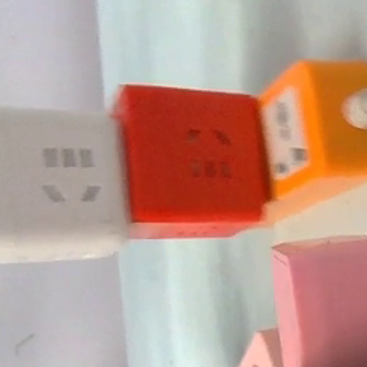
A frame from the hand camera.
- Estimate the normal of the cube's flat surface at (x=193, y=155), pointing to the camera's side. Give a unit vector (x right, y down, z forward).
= (0.23, -0.21, -0.95)
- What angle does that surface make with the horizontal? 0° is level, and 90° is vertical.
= 89°.
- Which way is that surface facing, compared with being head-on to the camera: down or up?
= Up.
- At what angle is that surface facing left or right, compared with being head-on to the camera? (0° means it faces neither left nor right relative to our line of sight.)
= 15° right.
